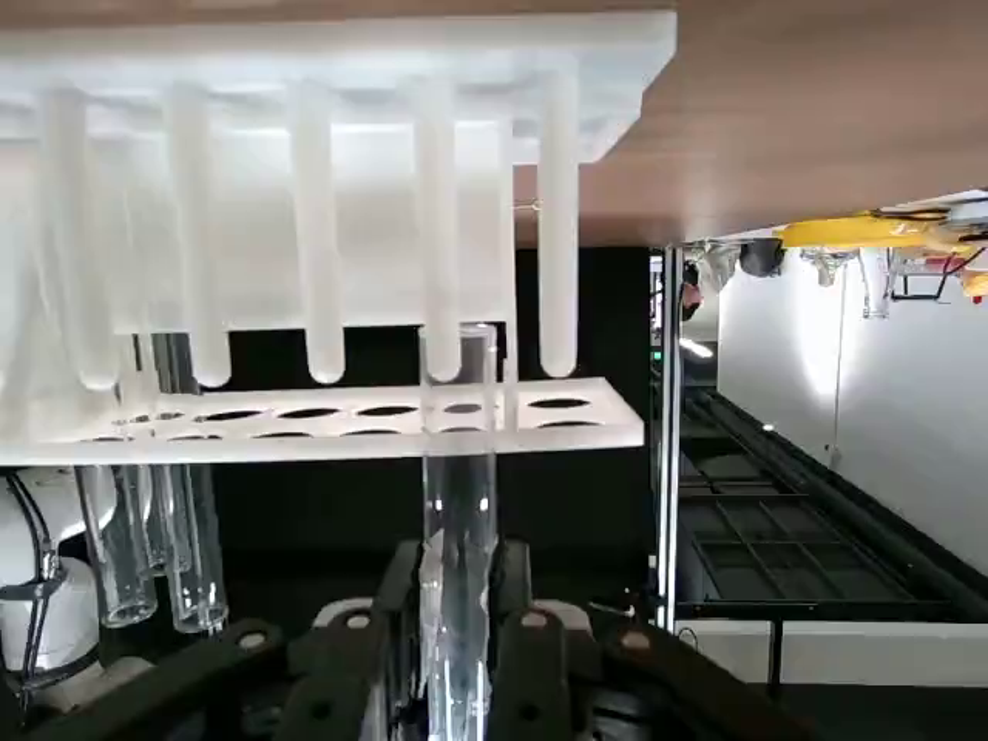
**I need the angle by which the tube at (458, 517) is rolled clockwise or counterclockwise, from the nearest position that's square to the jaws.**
CW by 3°.

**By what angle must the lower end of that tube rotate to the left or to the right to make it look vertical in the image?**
Turn it right by 2°.

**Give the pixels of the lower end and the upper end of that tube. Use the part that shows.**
(449, 740) and (466, 324)

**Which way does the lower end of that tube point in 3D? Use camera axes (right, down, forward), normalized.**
[-0.04, 1.00, 0.03]

